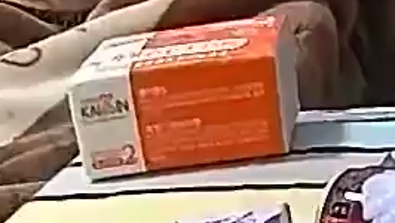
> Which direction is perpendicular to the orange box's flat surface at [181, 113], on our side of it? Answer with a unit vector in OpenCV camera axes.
[-0.17, 0.31, -0.94]
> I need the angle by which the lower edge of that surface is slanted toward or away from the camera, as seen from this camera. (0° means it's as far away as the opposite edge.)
18 deg away from the camera
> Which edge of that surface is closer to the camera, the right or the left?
The right edge
